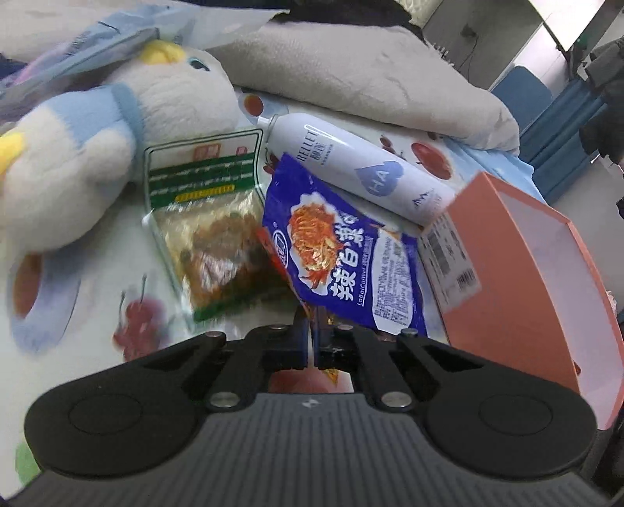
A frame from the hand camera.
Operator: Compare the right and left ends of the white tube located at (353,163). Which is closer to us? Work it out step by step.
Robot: Ends: right (445,214); left (258,119)
Axis, left to right (right, down, forward): [0.90, 0.37, 0.22]
Result: the left end
